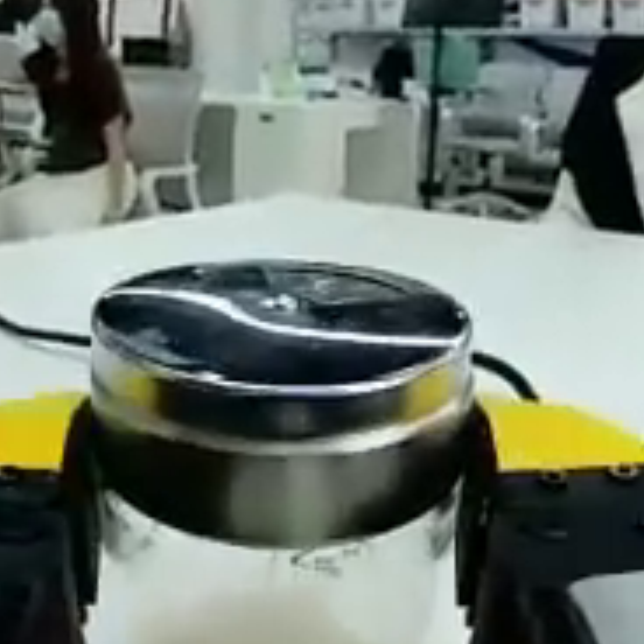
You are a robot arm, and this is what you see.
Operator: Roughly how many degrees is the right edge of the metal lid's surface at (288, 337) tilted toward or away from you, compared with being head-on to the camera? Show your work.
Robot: Normal (right, down, forward): [0.04, -0.89, -0.45]
Result: 4 deg away
